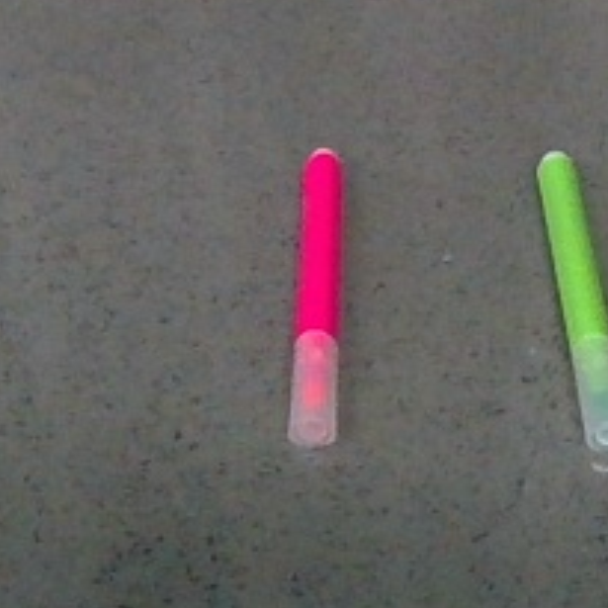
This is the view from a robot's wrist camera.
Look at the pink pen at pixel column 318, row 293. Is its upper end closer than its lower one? No
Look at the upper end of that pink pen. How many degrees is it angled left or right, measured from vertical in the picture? Right by 3 degrees
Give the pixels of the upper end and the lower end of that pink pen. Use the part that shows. column 325, row 149 and column 310, row 446
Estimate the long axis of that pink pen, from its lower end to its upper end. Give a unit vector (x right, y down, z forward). [0.05, -0.77, 0.63]
